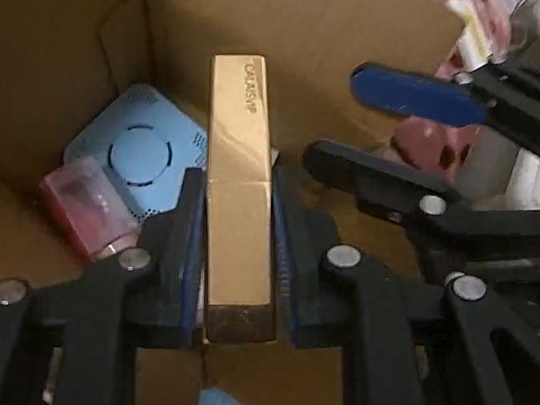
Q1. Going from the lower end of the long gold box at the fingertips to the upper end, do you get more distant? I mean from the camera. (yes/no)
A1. yes

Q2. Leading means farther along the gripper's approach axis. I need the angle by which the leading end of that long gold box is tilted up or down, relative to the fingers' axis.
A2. 43 degrees up

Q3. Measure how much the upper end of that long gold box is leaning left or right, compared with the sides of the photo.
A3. 0 degrees

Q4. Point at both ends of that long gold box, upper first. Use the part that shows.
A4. x=239, y=55 and x=239, y=344

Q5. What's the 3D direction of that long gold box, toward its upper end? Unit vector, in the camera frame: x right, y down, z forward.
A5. [-0.03, -0.97, 0.23]

